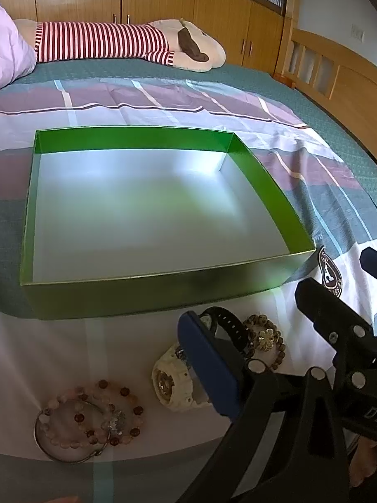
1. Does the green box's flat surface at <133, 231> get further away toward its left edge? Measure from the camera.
No
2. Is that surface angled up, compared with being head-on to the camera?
Yes
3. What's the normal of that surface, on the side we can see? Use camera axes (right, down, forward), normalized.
x=0.32, y=-0.56, z=-0.77
